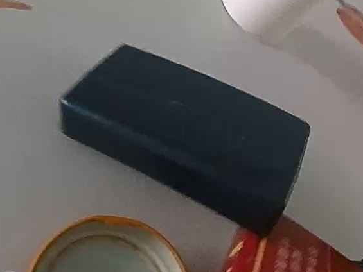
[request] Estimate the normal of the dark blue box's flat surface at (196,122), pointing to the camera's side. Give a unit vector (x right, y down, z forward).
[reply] [0.31, -0.60, -0.73]
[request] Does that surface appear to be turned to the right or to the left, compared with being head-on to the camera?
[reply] Right
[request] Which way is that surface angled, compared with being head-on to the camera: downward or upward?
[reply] Up
